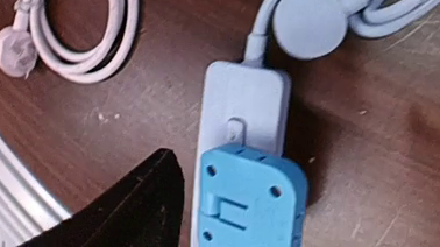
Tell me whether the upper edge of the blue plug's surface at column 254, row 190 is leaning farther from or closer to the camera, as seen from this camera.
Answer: Closer.
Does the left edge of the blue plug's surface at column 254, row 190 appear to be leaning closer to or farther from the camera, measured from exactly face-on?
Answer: Farther.
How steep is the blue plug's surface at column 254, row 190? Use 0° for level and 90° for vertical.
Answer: 11 deg.
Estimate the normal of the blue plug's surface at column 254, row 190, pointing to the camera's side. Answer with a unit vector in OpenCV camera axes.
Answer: [-0.55, 0.18, -0.81]
